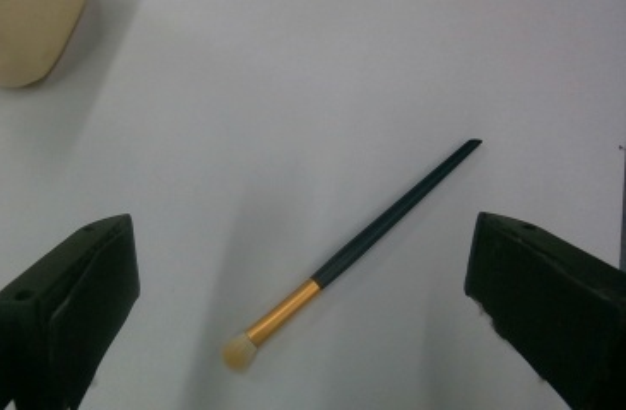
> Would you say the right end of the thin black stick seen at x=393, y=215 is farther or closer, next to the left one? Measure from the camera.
farther
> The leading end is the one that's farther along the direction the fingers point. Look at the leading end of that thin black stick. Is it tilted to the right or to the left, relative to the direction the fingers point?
right
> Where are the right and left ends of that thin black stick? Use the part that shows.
x=478, y=138 and x=316, y=283
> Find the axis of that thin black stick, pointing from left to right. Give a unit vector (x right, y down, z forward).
x=0.73, y=-0.61, z=0.31
